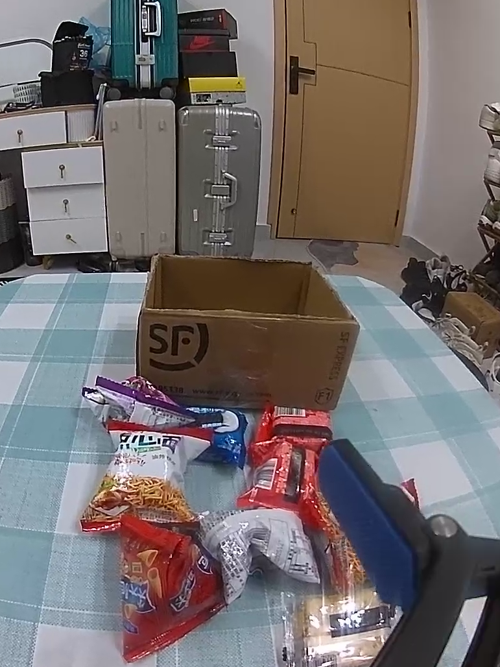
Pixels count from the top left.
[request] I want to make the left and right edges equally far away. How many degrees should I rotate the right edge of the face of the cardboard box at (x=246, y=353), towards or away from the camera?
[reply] turn it 5° towards the camera
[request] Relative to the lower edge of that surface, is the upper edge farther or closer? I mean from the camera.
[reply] closer
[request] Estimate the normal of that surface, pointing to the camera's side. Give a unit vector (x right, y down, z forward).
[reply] [0.09, 0.48, -0.87]
